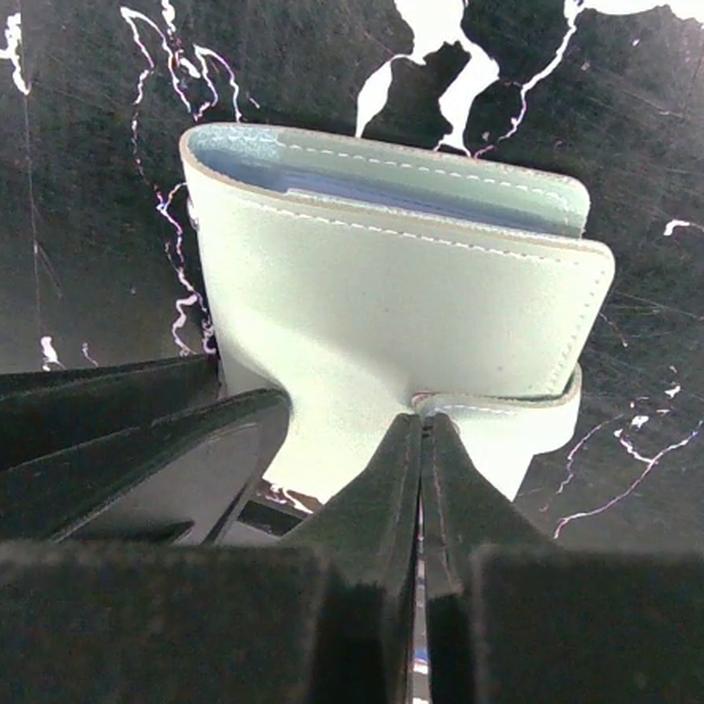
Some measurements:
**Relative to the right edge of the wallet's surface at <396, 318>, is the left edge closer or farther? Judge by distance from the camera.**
farther

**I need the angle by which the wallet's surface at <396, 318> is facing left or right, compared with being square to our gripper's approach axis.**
left by 11 degrees

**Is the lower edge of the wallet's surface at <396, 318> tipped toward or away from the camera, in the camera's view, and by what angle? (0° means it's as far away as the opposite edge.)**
away by 45 degrees

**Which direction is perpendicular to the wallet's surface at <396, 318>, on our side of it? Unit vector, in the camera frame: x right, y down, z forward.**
x=-0.25, y=0.72, z=-0.64

